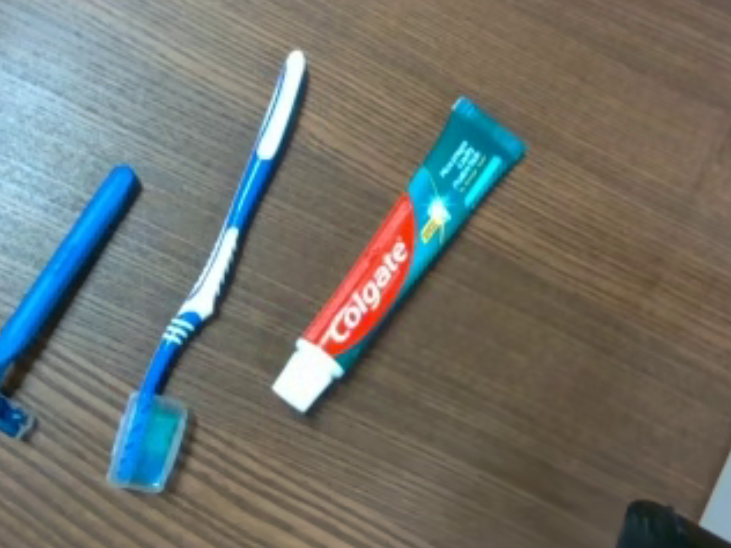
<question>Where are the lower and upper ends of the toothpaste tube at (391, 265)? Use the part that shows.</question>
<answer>(288, 402) and (499, 120)</answer>
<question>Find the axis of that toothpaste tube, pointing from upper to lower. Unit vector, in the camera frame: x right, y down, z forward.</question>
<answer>[-0.58, 0.77, -0.28]</answer>
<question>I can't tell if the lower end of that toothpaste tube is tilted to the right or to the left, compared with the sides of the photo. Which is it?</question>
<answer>left</answer>
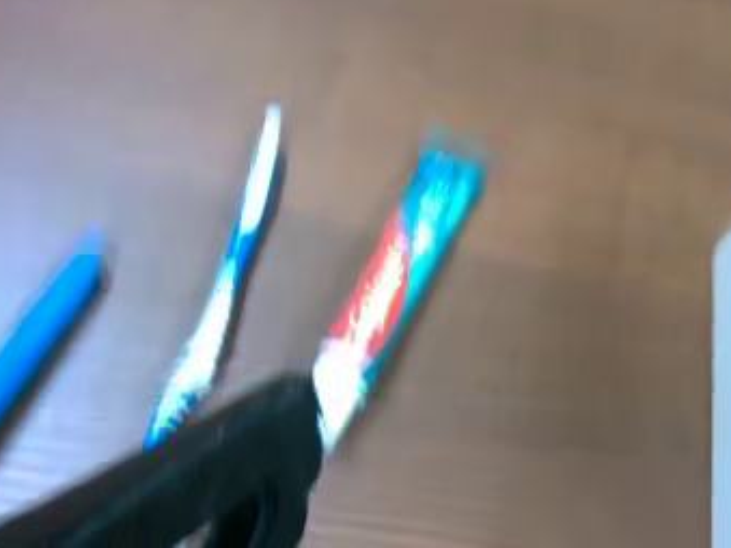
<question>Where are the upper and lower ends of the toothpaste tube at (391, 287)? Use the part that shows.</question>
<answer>(466, 148) and (307, 445)</answer>
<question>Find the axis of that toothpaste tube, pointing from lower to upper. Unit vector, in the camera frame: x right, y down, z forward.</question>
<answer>[0.41, -0.78, 0.48]</answer>
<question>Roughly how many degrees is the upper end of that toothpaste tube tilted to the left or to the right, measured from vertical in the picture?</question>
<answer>right by 28°</answer>
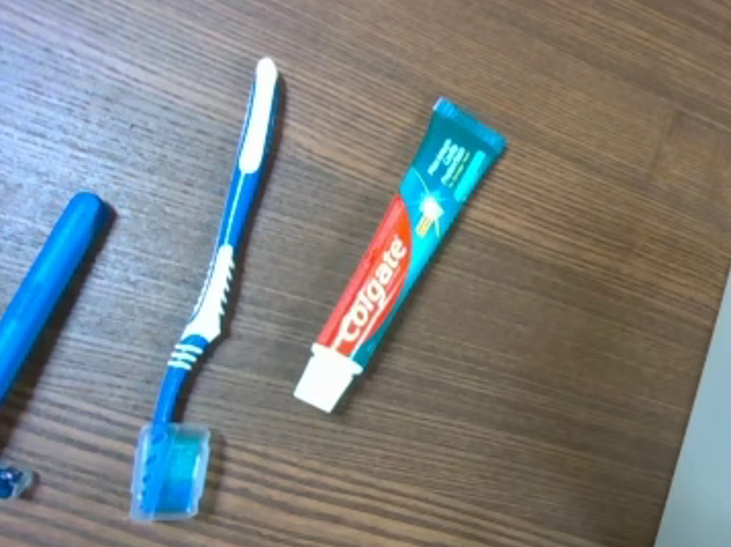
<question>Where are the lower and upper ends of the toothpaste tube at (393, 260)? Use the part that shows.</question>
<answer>(311, 404) and (476, 119)</answer>
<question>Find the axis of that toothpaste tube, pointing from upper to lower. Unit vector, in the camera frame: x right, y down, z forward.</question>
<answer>[-0.49, 0.84, -0.24]</answer>
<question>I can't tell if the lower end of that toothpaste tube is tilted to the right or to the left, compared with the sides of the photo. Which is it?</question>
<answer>left</answer>
